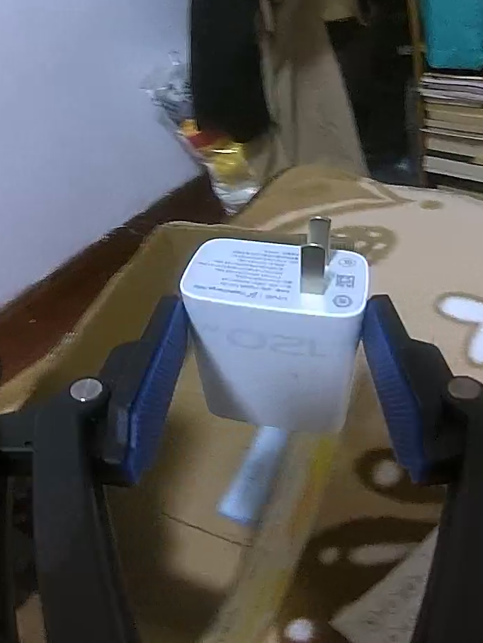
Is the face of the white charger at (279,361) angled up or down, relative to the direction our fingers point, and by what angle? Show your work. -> Normal (right, down, forward): (-0.25, 0.58, -0.77)
Fingers: (0.07, -0.53, 0.85)
Result: 5 degrees down
